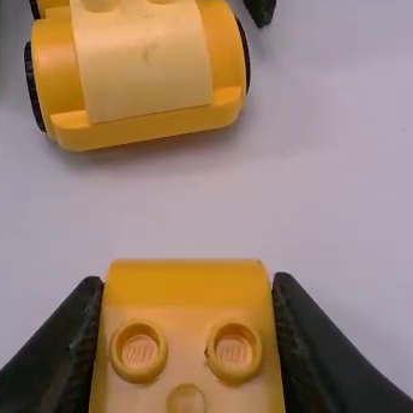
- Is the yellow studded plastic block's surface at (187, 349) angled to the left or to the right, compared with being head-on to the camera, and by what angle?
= 0°.
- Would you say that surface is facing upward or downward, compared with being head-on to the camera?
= Upward.
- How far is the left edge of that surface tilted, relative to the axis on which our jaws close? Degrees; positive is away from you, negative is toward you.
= -1
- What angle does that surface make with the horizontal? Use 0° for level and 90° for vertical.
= 2°.
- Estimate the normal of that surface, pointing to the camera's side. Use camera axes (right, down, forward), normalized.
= x=0.04, y=-0.49, z=-0.87
